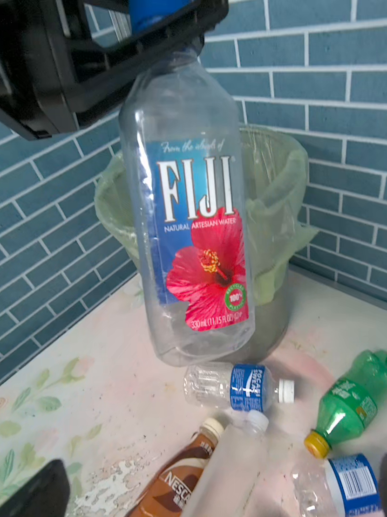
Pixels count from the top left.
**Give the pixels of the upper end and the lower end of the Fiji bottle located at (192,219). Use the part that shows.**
(175,46) and (206,362)

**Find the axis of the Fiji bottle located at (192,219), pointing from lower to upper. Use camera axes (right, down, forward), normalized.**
(-0.10, -0.98, -0.16)

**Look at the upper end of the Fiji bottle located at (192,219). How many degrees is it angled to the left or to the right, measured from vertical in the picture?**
to the left by 6°

